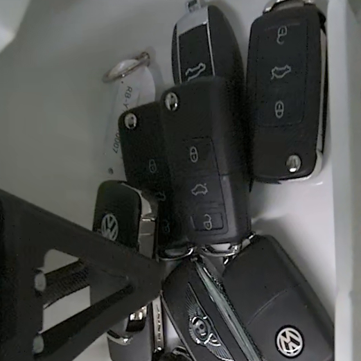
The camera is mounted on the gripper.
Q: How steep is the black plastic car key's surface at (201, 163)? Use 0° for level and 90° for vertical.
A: 7°
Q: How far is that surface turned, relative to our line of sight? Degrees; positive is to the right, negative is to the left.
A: -30
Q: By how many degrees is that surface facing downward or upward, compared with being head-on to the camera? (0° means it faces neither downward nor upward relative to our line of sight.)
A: upward by 4°
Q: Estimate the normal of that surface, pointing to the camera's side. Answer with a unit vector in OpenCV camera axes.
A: [-0.54, -0.04, -0.84]
